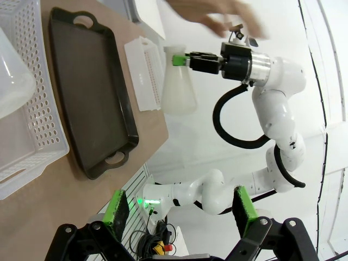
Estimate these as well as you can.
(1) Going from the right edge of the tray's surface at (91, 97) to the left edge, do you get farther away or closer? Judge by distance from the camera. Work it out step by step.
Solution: Normal (right, down, forward): x=0.95, y=-0.17, z=-0.26
Result: Closer.
